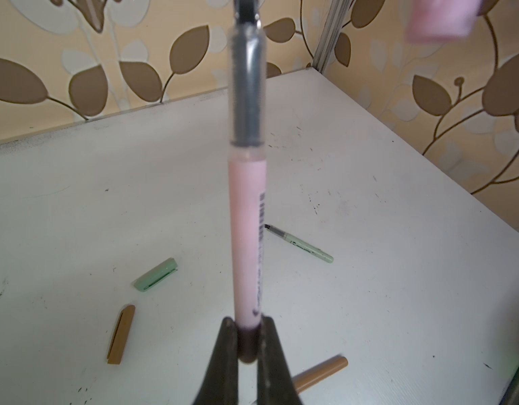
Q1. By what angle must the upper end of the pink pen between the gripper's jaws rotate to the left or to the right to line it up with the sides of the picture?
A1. Turn it right by 1 degree.

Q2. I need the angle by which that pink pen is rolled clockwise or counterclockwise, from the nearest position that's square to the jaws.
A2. CCW by 1 degree.

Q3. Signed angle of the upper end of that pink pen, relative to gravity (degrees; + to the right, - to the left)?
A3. -15

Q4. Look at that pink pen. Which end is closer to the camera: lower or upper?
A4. Upper.

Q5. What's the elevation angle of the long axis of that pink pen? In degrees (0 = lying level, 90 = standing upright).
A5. 55 degrees.

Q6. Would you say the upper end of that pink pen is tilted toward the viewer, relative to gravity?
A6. No.

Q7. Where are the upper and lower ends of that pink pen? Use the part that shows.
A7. 242,0 and 248,362

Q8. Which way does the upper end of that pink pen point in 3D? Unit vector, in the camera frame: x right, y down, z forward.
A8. (0.00, -0.93, -0.37)

